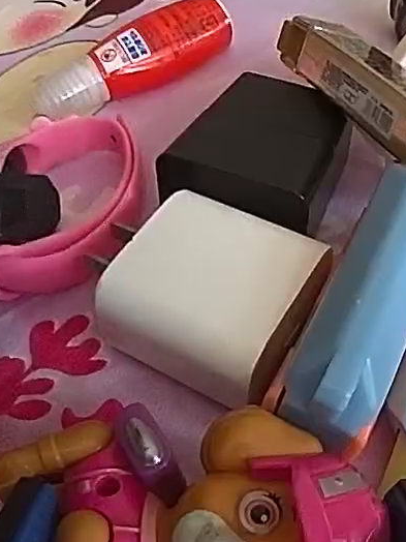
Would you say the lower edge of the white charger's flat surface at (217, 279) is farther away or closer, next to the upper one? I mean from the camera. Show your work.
Normal (right, down, forward): [-0.10, -0.60, -0.80]
Result: closer
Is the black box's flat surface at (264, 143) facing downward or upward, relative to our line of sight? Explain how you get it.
Normal (right, down, forward): [-0.02, -0.68, -0.73]
Result: up
